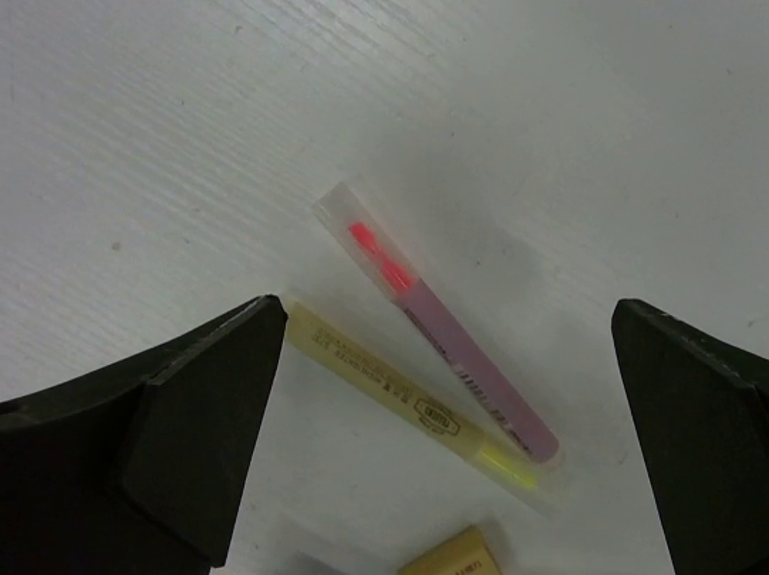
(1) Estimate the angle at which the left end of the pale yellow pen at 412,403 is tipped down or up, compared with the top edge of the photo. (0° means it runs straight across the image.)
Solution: 34° up
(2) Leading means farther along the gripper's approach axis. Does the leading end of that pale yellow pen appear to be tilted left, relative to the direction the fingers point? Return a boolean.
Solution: true
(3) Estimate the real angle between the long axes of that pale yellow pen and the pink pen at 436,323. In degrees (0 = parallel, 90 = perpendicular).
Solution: 13°
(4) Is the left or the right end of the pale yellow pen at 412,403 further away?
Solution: the right end
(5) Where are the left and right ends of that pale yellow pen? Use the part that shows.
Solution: 279,311 and 554,500
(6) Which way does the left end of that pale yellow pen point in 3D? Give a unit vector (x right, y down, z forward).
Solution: [-0.80, -0.58, -0.15]
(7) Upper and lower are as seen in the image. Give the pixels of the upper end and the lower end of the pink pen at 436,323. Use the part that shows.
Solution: 326,194 and 553,461
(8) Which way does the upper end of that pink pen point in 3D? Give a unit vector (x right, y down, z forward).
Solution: [-0.64, -0.75, -0.16]
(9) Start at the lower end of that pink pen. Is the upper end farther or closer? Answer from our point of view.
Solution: closer
